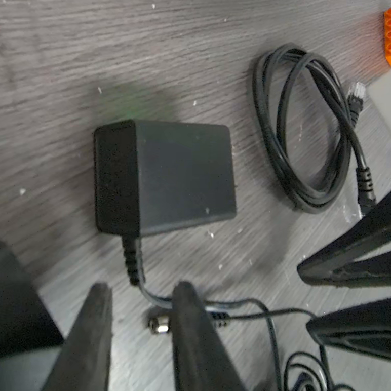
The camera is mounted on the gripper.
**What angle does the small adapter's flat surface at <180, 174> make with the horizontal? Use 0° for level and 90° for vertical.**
1°.

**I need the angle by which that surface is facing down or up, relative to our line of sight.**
Up by 3°.

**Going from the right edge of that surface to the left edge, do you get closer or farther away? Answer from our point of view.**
Closer.

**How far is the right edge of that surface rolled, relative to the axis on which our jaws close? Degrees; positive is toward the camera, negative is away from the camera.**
-37

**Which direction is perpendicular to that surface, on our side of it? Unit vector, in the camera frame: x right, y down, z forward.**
(0.73, 0.00, -0.69)

